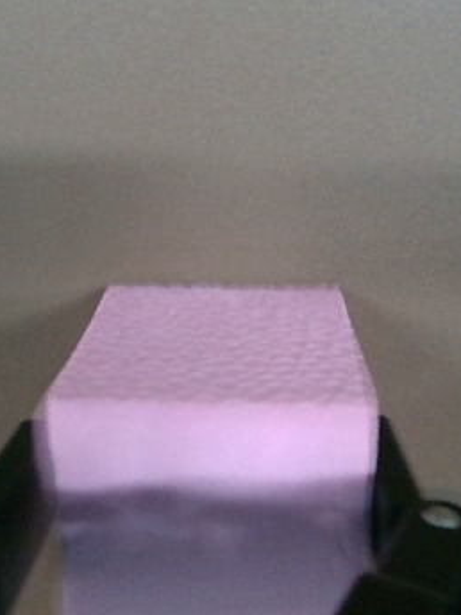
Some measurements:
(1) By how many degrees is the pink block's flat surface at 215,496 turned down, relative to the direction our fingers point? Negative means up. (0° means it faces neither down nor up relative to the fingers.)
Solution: 3
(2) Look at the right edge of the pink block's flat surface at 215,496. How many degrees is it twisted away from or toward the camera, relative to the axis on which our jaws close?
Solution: 0 degrees
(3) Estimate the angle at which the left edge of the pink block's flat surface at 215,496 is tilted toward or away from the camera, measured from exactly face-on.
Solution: 2 degrees away
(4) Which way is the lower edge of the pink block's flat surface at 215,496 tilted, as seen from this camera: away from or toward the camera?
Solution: away
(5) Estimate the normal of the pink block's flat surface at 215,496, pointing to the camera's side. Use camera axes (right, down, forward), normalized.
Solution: x=-0.02, y=0.33, z=-0.94
